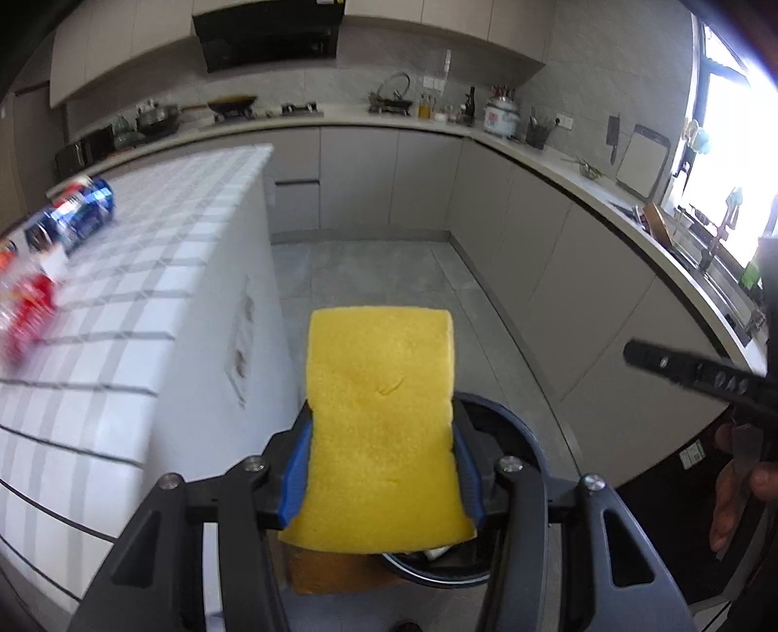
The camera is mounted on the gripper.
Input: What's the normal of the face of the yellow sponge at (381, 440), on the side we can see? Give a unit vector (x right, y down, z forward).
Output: x=0.02, y=-0.50, z=-0.86
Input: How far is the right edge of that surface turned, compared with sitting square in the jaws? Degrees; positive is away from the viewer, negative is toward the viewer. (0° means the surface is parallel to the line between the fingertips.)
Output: -1
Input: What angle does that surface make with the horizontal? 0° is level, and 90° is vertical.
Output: 18 degrees.
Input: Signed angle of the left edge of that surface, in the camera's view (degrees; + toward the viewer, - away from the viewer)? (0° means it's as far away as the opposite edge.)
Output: 0
